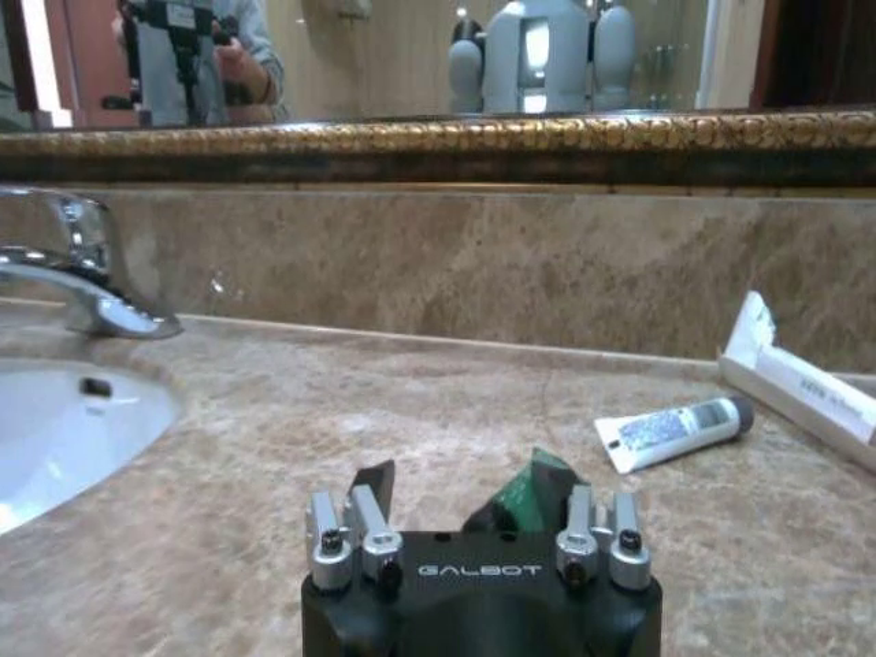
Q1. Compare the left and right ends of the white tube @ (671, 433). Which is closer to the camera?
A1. left

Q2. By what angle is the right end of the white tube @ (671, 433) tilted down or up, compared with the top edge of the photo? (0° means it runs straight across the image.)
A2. 15° up

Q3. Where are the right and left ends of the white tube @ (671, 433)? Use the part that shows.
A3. (753, 411) and (599, 452)

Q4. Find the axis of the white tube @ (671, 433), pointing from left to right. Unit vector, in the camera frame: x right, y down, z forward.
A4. [0.97, -0.13, 0.21]

